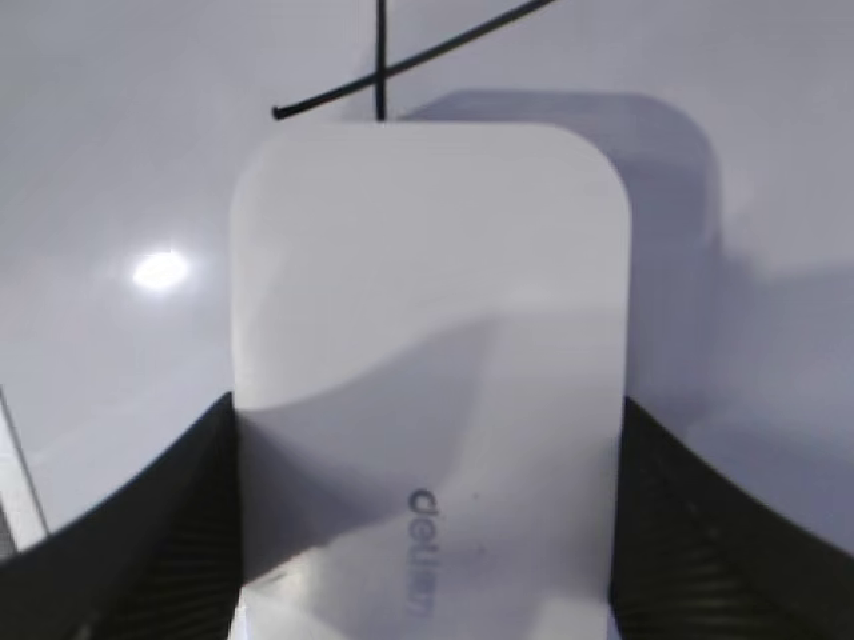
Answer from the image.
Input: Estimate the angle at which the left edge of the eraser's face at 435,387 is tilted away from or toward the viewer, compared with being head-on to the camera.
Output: Away from the viewer by 1 deg.
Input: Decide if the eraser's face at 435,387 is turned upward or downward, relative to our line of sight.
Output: Downward.
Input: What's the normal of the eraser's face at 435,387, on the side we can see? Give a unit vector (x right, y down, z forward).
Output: (-0.03, 0.14, -0.99)
